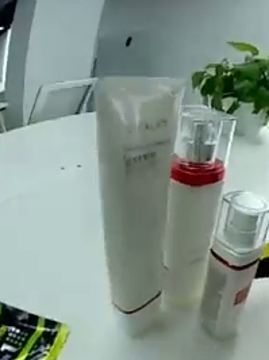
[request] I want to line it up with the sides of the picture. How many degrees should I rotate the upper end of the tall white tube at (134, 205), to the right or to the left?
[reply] Turn it to the left by 2 deg
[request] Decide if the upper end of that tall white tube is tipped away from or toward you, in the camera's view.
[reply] Toward me
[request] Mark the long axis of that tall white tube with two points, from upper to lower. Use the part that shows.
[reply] (146, 77) and (137, 334)
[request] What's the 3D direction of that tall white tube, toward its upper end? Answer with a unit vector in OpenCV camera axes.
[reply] x=0.02, y=-0.94, z=-0.34
